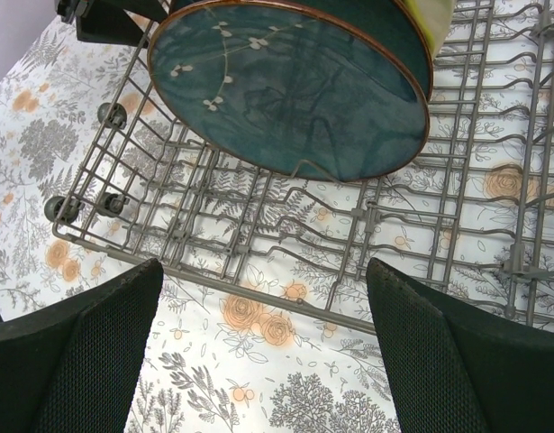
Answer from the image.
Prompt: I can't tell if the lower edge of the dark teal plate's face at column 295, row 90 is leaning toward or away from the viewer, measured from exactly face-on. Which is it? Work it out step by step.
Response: Normal (right, down, forward): [-0.26, 0.92, -0.30]
Result: Away from the viewer

